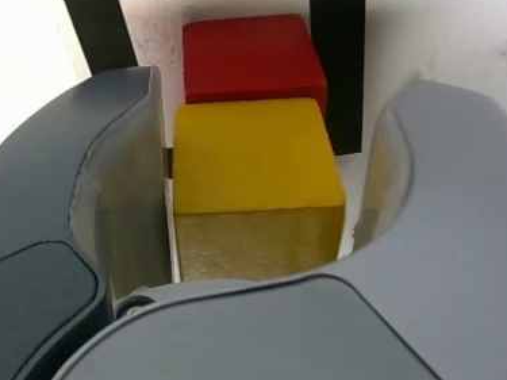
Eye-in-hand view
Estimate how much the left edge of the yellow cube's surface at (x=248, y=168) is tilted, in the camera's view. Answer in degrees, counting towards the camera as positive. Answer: 1
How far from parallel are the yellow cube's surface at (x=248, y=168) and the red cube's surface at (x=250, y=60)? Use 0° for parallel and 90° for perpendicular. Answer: 1°
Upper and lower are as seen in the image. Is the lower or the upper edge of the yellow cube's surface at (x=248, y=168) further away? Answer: the upper edge
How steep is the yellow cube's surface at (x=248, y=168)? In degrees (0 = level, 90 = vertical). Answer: 88°
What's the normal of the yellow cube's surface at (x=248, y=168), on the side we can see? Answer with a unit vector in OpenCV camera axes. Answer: x=0.02, y=-0.64, z=-0.77
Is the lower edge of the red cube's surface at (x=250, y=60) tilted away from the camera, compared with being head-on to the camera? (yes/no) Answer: no
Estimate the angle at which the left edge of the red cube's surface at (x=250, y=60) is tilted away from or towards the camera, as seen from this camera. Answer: 0°
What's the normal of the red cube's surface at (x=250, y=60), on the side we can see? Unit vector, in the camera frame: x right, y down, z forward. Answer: x=0.02, y=-0.66, z=-0.75
